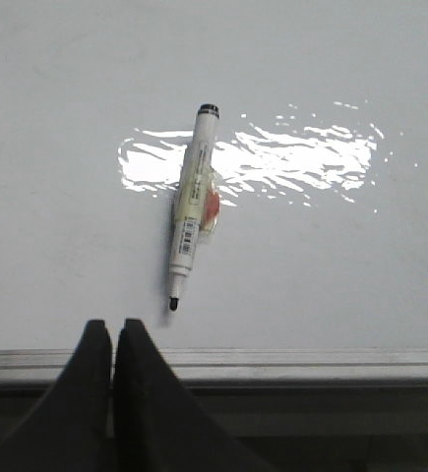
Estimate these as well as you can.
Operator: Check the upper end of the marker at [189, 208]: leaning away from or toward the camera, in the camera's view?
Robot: away from the camera
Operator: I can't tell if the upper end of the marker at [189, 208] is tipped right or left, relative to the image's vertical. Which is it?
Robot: right
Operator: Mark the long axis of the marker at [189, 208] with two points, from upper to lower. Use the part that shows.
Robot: [207, 104] and [172, 310]
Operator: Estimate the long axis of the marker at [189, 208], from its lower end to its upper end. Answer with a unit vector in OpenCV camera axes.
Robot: x=0.14, y=-0.94, z=0.30
